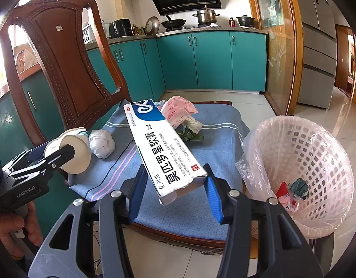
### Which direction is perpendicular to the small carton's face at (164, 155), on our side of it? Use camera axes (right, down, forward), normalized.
x=-0.07, y=-0.67, z=-0.74

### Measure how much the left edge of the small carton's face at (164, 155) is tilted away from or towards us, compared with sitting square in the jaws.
5 degrees away from us

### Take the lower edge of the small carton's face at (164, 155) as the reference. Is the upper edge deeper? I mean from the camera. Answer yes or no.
yes

